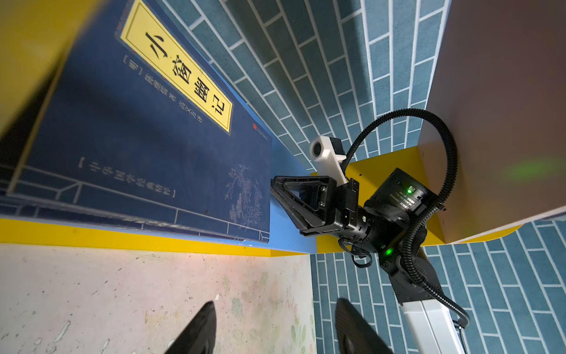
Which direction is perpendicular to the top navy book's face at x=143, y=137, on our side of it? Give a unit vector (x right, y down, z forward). (0.89, -0.17, -0.43)
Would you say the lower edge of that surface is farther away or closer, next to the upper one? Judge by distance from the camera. closer
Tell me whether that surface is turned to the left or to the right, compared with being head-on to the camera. to the right
